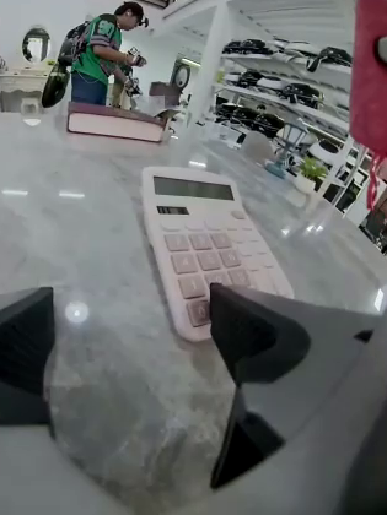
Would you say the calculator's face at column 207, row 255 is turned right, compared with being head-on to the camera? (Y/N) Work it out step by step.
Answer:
Normal (right, down, forward): x=0.45, y=-0.48, z=-0.75
Result: Y
